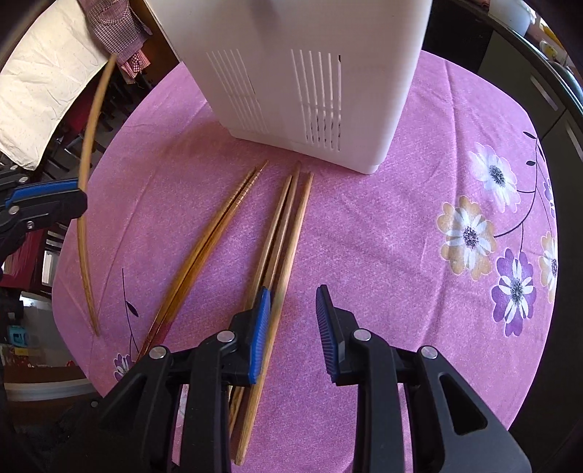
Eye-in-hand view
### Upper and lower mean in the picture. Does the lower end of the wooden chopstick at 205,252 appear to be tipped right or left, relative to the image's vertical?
left

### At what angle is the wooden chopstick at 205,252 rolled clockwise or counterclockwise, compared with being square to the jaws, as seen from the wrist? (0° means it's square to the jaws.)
33 deg clockwise

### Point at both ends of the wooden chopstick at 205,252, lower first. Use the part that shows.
155,348 and 266,161

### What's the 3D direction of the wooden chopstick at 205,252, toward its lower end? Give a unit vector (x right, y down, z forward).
[-0.51, 0.84, -0.17]

